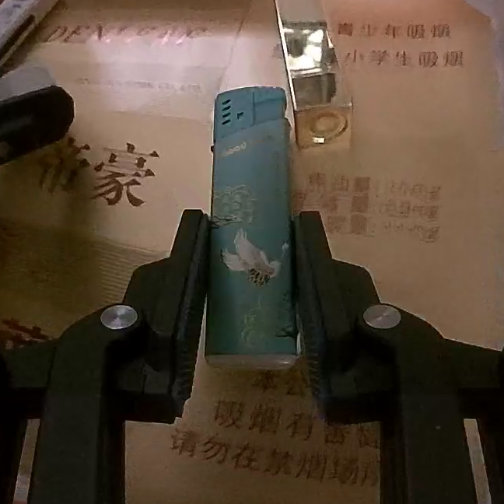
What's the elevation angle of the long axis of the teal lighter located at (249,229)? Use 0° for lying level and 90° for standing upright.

4°

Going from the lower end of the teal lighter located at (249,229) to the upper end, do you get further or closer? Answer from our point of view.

Further

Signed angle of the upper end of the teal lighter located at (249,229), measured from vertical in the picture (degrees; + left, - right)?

0

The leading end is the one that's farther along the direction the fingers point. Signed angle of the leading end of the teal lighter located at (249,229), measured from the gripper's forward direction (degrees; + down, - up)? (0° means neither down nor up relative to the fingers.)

-33

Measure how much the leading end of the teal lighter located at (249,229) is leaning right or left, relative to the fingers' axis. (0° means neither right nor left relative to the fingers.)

1° left

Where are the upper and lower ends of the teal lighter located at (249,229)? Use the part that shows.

(248,87) and (250,369)

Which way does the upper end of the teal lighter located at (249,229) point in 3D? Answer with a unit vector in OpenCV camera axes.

[-0.01, -0.91, 0.40]

